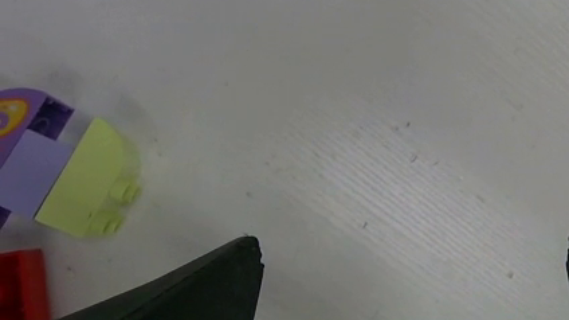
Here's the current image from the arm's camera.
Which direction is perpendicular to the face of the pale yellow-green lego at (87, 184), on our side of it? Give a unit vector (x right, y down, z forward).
(0.03, -0.13, -0.99)
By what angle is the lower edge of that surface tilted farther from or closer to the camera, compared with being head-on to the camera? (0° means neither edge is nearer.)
5° closer to the camera
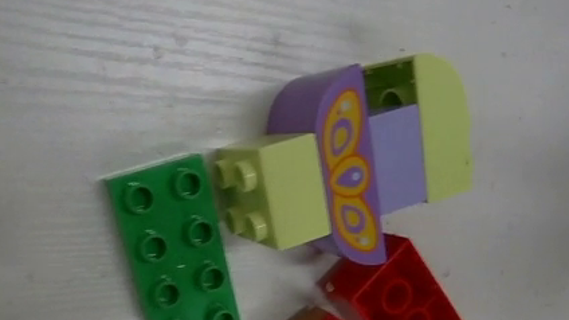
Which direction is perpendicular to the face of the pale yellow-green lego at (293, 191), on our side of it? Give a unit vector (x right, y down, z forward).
(0.44, 0.04, -0.90)
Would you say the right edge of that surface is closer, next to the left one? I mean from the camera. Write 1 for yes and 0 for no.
0
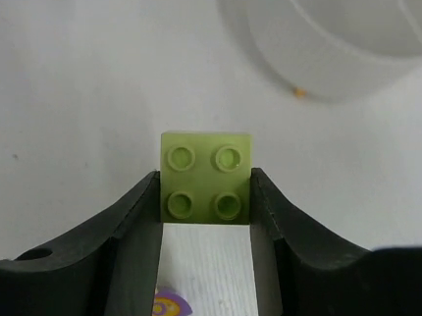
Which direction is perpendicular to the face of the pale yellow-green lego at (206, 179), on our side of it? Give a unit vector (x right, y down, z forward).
(0.04, 0.01, -1.00)
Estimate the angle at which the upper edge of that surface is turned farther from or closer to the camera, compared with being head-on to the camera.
4° closer to the camera
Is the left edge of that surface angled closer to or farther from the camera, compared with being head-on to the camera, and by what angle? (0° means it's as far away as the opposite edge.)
2° closer to the camera
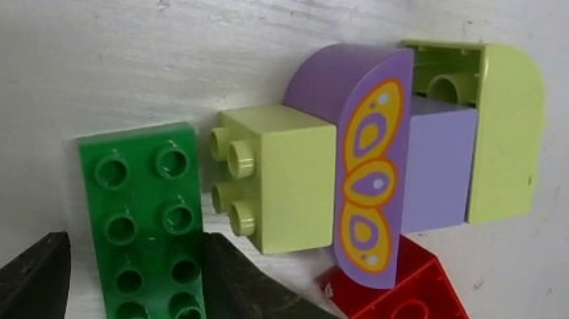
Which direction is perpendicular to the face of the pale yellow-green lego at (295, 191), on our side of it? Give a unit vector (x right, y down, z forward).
(0.35, 0.26, -0.90)
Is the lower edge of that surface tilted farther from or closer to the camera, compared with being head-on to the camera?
farther from the camera
